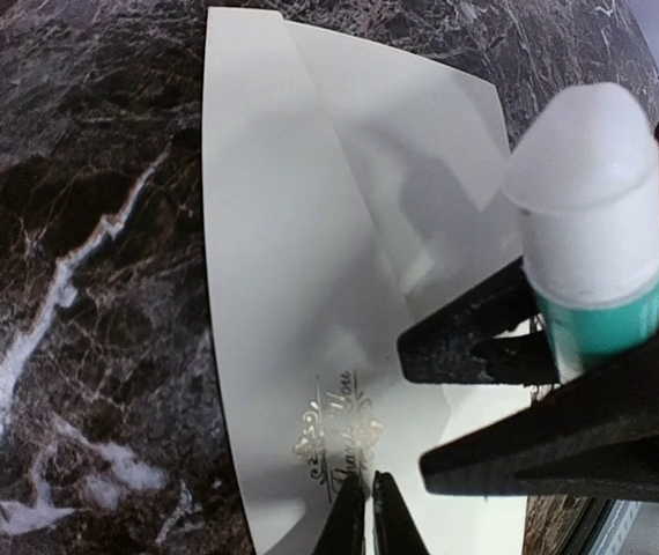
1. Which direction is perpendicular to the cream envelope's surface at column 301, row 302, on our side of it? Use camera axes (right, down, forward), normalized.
(0.47, -0.05, -0.88)
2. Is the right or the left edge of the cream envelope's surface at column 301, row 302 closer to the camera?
The left edge.
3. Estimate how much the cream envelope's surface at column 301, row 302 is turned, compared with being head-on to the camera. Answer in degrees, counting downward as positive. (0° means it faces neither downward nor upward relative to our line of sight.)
0
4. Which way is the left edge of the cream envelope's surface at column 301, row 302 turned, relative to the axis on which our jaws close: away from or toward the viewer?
Toward the viewer.
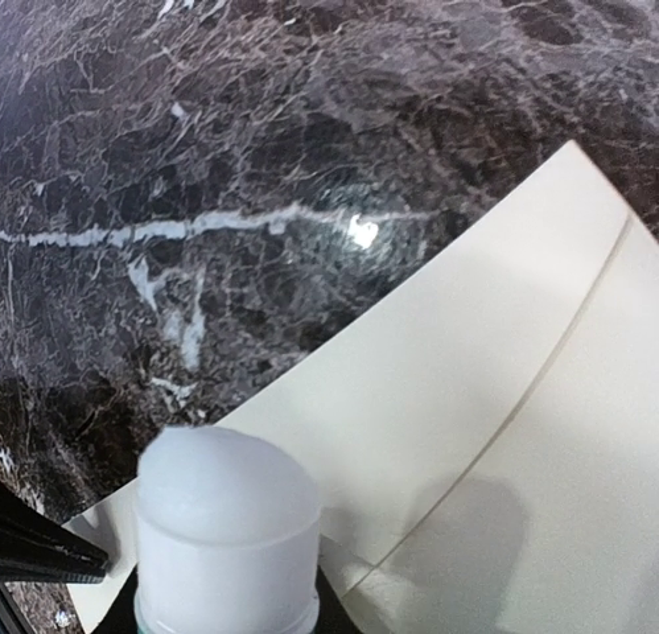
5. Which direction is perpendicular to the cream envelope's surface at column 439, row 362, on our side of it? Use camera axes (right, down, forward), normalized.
(-0.45, -0.06, -0.89)
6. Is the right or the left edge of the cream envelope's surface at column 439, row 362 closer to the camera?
The right edge.
